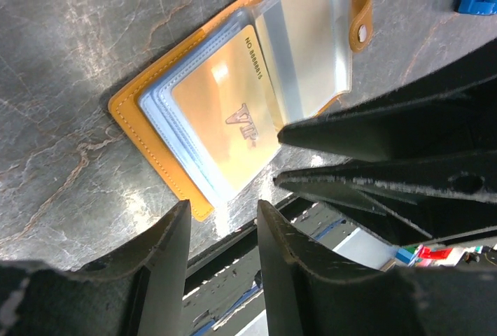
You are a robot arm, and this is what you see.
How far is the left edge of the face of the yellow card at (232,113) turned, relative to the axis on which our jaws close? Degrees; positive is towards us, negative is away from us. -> 39
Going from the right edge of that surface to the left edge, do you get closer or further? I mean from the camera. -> Closer
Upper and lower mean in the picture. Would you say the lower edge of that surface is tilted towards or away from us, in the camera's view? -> Away
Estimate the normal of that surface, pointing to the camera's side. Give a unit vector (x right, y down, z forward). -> (0.67, 0.43, -0.60)
